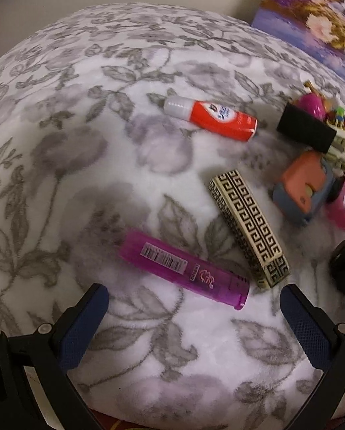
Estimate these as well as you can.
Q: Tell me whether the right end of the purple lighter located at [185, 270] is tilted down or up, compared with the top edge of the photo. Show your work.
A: Ends: right [247, 297]; left [123, 240]
Result: Down.
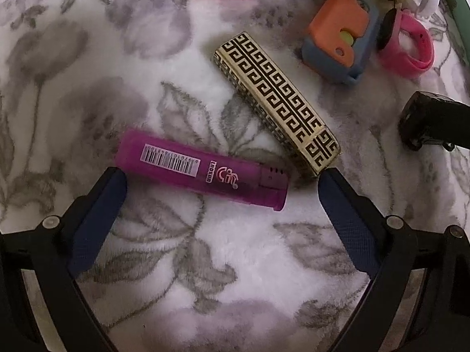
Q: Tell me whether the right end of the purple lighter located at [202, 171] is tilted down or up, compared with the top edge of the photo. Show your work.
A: Ends: right [288, 190]; left [118, 147]
Result: Down.
